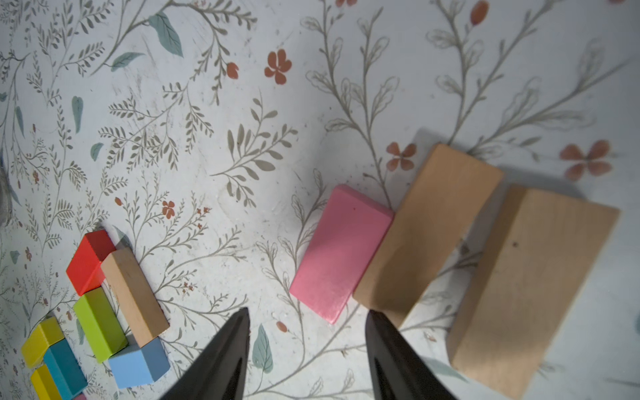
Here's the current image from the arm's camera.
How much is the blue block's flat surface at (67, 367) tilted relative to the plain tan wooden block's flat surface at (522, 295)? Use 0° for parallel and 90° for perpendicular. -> 84 degrees.
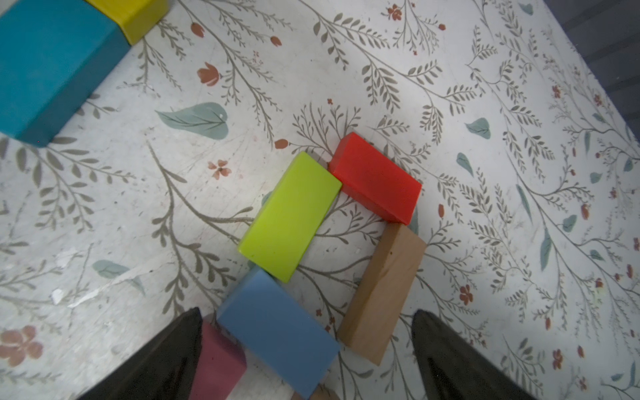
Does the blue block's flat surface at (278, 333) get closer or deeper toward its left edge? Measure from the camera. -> Closer.
